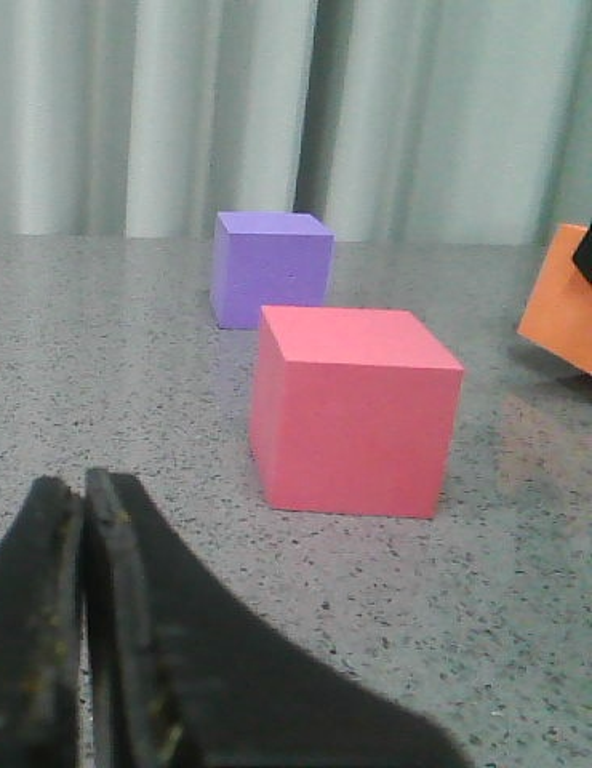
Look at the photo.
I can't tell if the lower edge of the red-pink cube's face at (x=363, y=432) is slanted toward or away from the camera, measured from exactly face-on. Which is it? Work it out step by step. Normal (right, down, forward): (0.14, 0.41, -0.90)
Result: away
